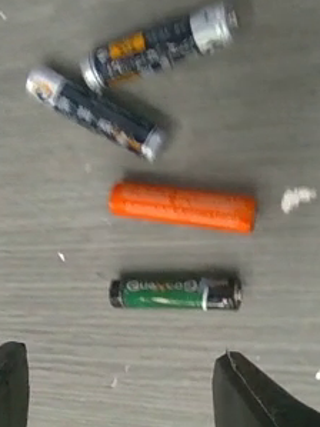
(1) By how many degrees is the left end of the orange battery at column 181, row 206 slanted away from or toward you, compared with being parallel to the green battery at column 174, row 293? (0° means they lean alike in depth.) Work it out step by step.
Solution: Ends: left column 109, row 198; right column 255, row 215
Axis, right to left (right, down, forward): x=-0.95, y=-0.11, z=0.30
Other ends: left column 109, row 292; right column 240, row 293
Other axis, right to left: x=-0.93, y=0.04, z=0.37
Result: 5 degrees toward me
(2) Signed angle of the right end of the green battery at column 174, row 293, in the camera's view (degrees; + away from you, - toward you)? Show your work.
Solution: Ends: right column 240, row 293; left column 109, row 292
Axis, left to right (right, down, forward): x=0.93, y=-0.04, z=-0.37
Result: -21
